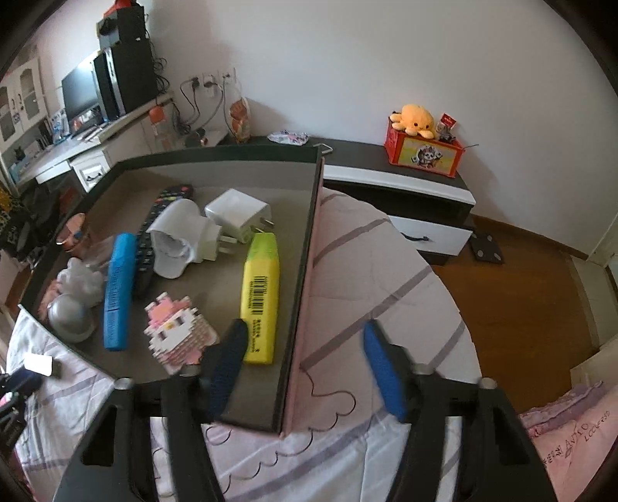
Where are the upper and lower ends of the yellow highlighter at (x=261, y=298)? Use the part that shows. (x=263, y=231) and (x=262, y=364)
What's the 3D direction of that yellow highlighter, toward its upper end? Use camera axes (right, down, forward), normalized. [-0.09, -0.82, 0.57]
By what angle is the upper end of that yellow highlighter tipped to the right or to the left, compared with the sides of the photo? 0 degrees
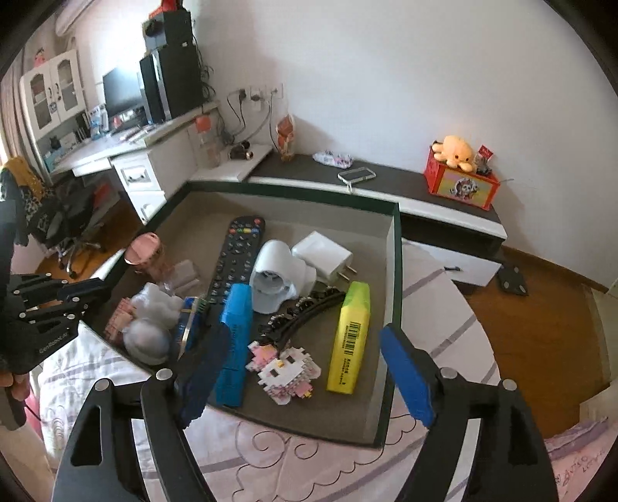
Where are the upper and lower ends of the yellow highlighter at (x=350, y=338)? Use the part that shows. (x=359, y=281) and (x=339, y=394)
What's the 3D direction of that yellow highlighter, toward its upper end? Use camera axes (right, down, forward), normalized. [0.22, -0.77, 0.60]
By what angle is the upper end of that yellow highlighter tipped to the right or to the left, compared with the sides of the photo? 10 degrees right
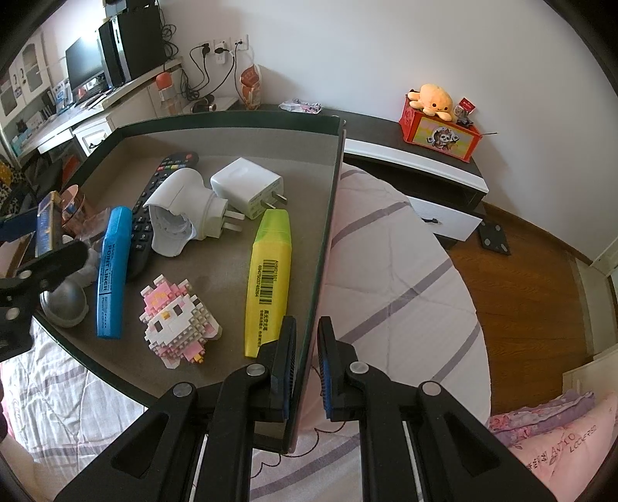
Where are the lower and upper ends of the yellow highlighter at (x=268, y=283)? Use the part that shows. (x=259, y=358) and (x=278, y=208)
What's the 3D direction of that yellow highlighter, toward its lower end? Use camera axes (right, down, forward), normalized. [-0.06, 0.89, -0.46]
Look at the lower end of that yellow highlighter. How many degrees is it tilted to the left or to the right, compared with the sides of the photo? 7 degrees left
